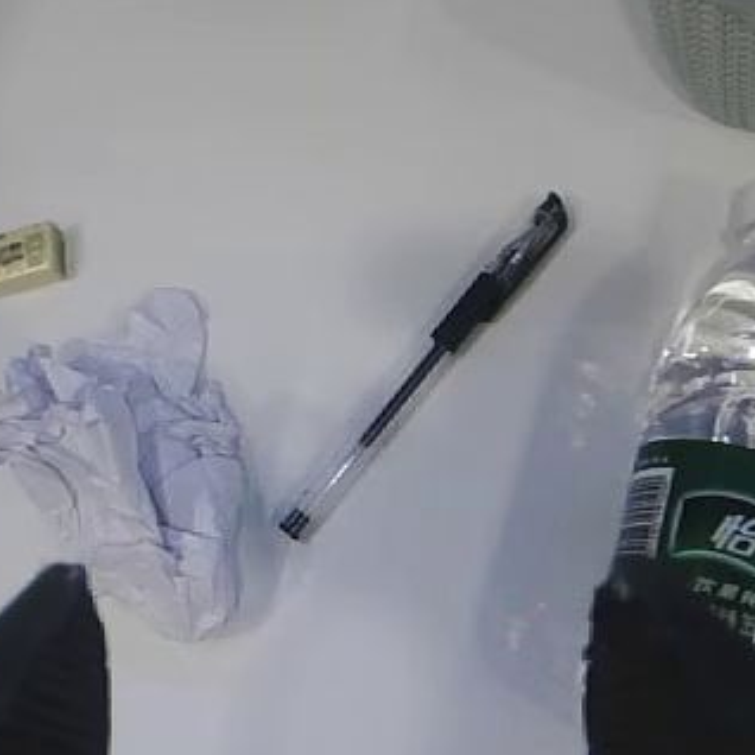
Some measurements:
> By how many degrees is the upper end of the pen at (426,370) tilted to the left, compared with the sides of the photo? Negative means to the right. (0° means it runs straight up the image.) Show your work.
Ends: upper (566,203); lower (287,536)
Result: -40
